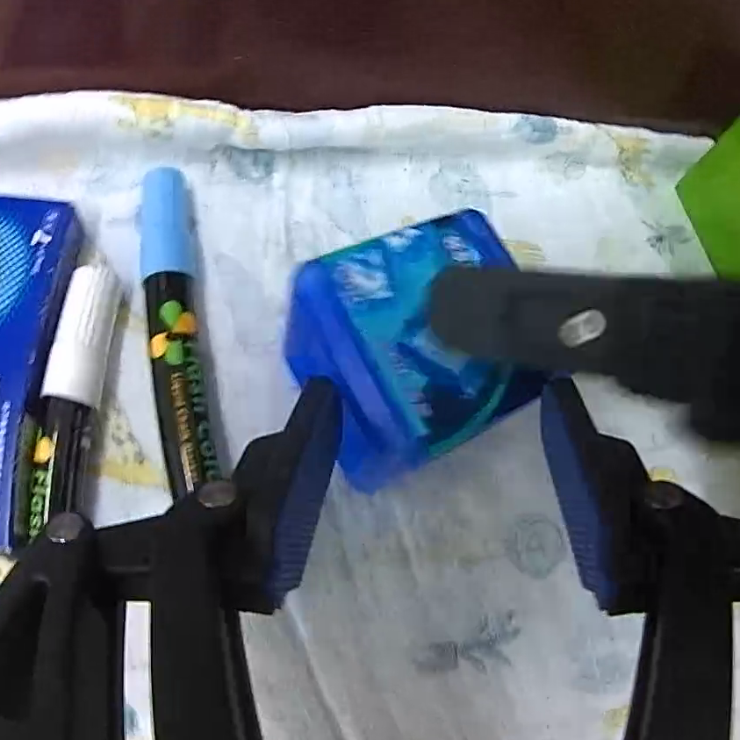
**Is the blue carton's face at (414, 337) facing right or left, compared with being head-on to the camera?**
Right

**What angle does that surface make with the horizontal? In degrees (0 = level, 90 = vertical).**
4°

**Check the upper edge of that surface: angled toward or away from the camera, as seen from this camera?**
Away

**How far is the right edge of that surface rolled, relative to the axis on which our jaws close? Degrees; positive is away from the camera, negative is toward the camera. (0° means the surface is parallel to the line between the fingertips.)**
14

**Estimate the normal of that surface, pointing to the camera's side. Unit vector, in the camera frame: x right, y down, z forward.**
[0.14, -0.29, -0.95]

